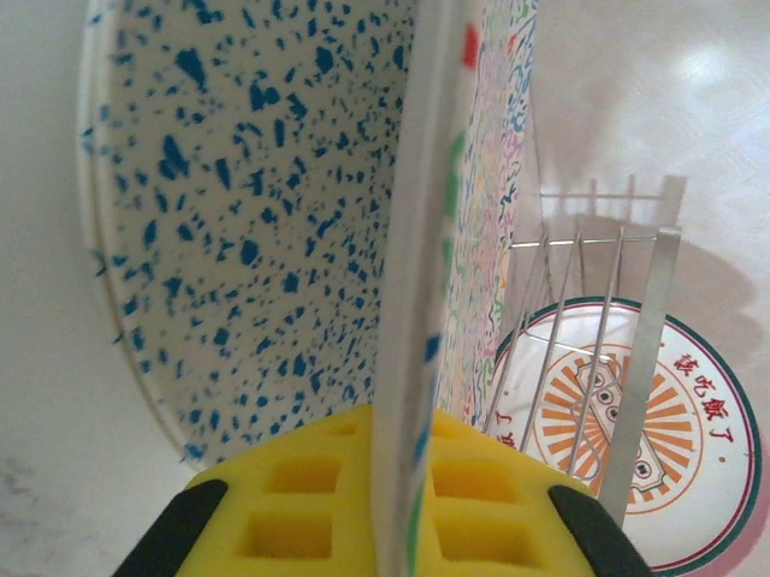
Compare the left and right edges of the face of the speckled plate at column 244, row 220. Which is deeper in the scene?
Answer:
Right.
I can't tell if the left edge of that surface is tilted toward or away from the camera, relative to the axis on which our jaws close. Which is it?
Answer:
Toward.
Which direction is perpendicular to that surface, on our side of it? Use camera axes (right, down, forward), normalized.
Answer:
(0.86, 0.18, -0.47)
